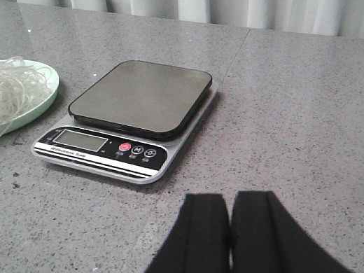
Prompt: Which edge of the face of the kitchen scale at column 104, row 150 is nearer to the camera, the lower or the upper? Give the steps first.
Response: Normal (right, down, forward): (-0.13, -0.71, -0.70)
Result: lower

